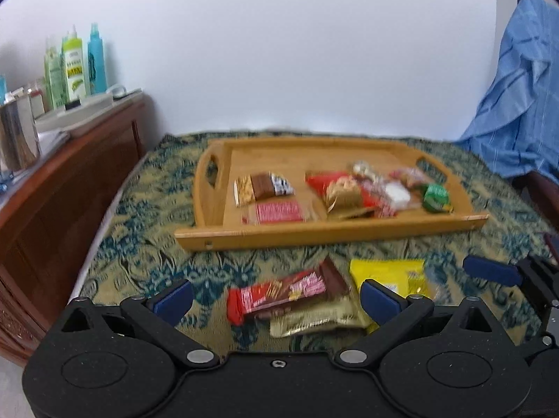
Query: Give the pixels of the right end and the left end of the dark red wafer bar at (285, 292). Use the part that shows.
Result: (343, 271) and (226, 311)
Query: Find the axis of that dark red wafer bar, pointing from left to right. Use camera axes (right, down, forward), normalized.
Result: [0.95, -0.31, 0.11]
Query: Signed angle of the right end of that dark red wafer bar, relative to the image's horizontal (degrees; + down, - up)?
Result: -19
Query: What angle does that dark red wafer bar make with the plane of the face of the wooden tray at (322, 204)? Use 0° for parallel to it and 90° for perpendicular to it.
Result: 11°.
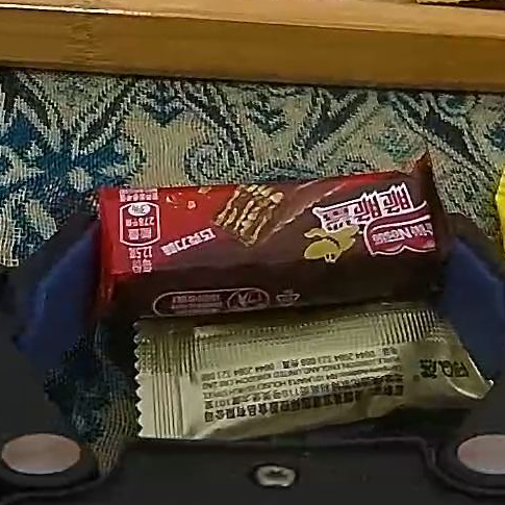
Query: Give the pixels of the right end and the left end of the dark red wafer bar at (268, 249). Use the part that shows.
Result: (448, 227) and (87, 263)
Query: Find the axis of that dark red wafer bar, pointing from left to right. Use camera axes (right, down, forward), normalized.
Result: [0.99, -0.10, 0.10]
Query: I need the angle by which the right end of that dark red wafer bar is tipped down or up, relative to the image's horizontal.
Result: 6° up.
